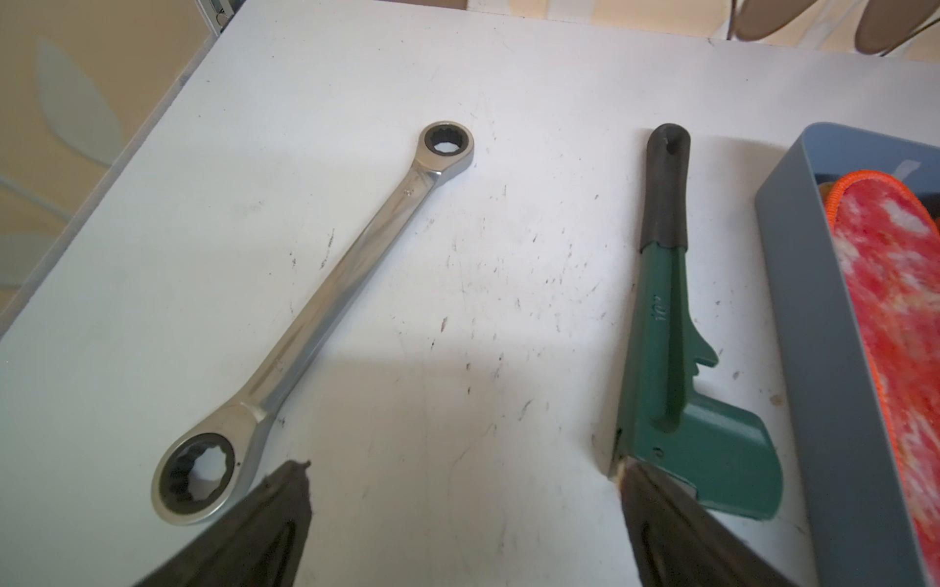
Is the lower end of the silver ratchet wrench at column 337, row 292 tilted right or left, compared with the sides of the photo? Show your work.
Ends: lower column 169, row 523; upper column 462, row 122
Result: left
